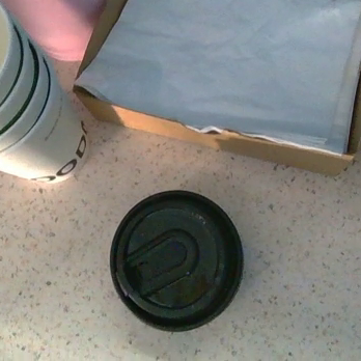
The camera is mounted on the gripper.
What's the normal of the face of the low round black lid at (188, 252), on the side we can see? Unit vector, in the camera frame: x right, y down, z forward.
x=-0.08, y=-0.16, z=-0.98

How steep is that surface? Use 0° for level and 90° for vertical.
5 degrees

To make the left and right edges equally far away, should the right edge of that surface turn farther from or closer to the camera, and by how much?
turn it farther from the camera by 4 degrees

